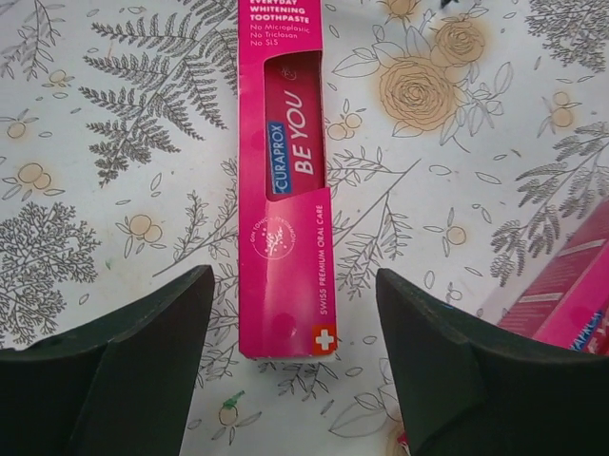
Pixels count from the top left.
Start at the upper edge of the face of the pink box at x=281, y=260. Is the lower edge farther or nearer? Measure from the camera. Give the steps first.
Normal (right, down, forward): (0.07, -0.25, -0.96)
Result: nearer

